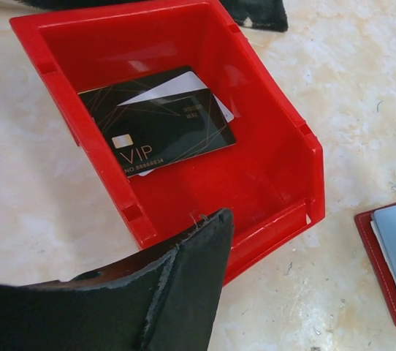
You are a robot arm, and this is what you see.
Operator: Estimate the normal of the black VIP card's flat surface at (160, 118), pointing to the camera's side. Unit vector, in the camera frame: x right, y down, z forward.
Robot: (0.08, -0.38, -0.92)
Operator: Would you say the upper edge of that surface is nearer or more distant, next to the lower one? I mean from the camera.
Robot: More distant
